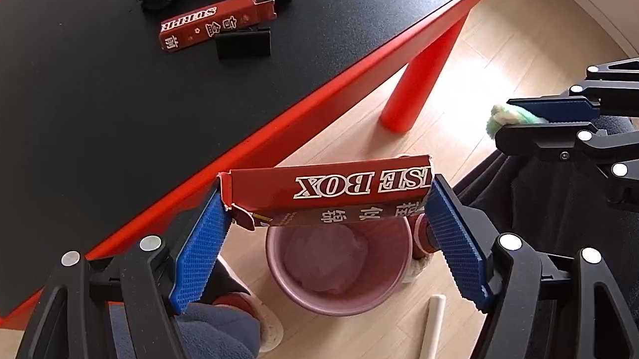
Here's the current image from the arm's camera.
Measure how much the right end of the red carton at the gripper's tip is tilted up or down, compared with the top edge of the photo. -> 5° up
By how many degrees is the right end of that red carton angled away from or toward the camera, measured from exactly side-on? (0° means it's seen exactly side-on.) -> 3° away from the camera
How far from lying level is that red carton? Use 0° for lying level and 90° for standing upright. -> 5°
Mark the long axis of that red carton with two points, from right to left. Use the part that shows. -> 433,181 and 219,200
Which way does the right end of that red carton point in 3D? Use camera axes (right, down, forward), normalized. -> [1.00, -0.08, 0.03]
